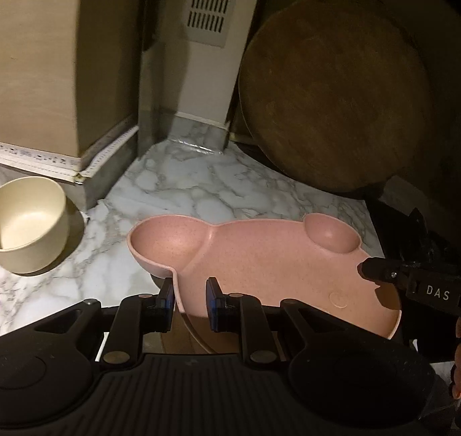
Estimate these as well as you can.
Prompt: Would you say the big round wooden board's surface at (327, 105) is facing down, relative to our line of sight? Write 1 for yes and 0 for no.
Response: 1

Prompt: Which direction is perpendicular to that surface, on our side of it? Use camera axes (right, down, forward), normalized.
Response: x=-0.14, y=0.68, z=-0.72

